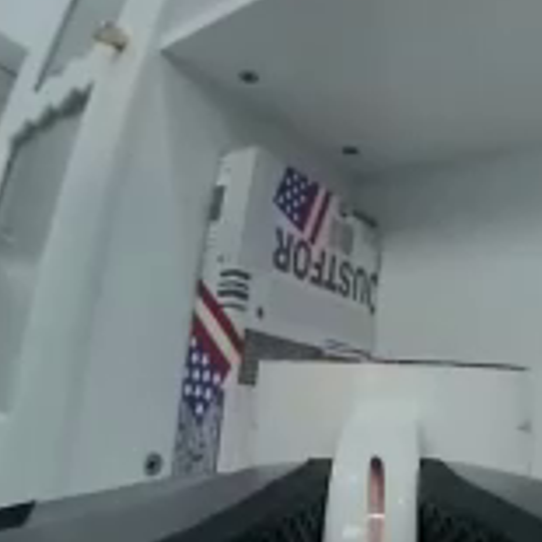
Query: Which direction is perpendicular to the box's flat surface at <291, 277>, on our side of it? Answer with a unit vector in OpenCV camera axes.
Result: (0.71, -0.10, -0.69)
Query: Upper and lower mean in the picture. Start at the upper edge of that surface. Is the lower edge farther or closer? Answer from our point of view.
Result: closer
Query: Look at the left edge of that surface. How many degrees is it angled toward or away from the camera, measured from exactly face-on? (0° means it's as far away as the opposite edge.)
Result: 48 deg toward the camera
